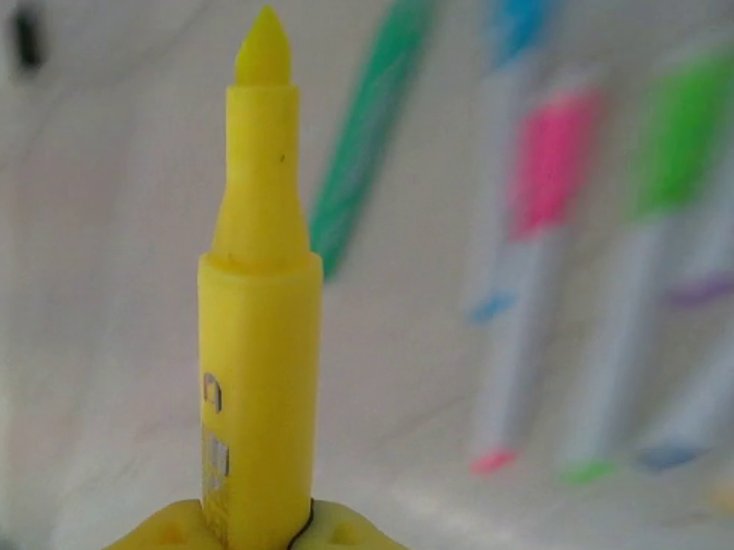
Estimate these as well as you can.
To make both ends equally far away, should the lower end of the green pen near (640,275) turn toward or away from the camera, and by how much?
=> turn it toward the camera by 11 degrees
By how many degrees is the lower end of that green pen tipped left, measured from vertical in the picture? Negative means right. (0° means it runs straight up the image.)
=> 15
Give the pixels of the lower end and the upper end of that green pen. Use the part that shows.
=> (583,485) and (707,34)
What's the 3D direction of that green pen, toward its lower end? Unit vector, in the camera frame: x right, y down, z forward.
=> [-0.11, 0.97, 0.23]
